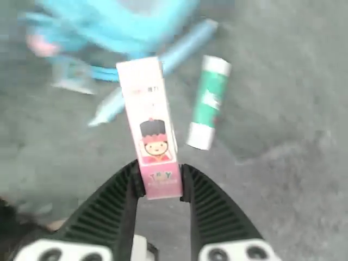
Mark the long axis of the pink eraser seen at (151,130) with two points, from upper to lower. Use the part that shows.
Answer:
(135,59) and (167,199)
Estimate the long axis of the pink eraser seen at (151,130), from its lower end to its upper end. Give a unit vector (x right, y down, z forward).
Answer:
(-0.18, -0.93, -0.33)
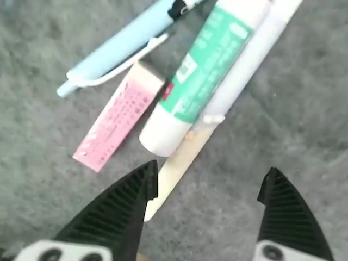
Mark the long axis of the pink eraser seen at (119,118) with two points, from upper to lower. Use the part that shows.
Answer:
(149,71) and (87,166)
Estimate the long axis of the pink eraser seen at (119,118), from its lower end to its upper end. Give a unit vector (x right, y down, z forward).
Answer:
(0.58, -0.77, -0.28)
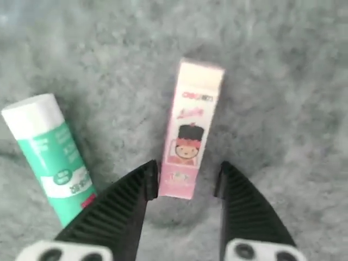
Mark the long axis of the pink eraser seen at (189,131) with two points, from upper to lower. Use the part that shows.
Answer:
(203,62) and (175,199)
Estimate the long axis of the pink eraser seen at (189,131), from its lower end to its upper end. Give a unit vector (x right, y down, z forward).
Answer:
(0.13, -0.83, -0.53)
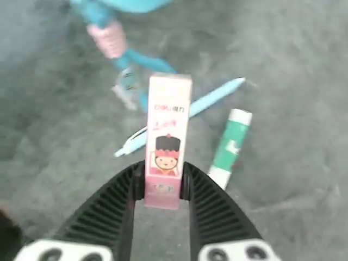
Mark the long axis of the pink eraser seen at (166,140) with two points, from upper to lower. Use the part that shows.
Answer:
(172,74) and (160,208)
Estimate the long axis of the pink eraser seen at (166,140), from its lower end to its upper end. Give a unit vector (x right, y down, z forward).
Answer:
(0.09, -0.91, -0.39)
